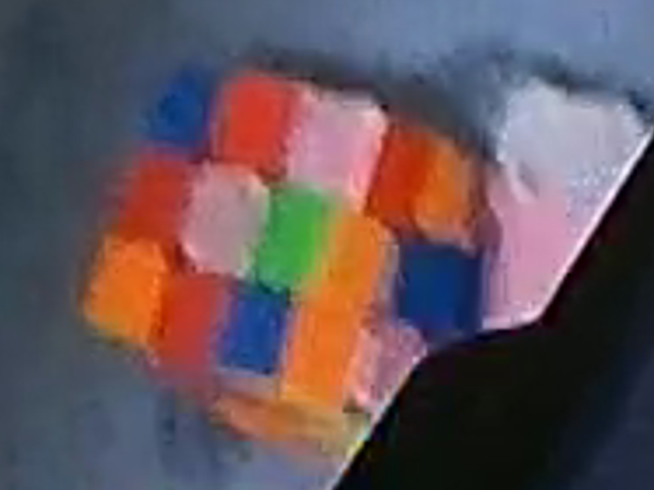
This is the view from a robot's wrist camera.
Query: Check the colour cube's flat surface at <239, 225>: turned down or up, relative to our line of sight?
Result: Up
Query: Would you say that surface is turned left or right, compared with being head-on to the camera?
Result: Left
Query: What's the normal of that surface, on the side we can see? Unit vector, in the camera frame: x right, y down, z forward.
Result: x=-0.58, y=-0.33, z=-0.75
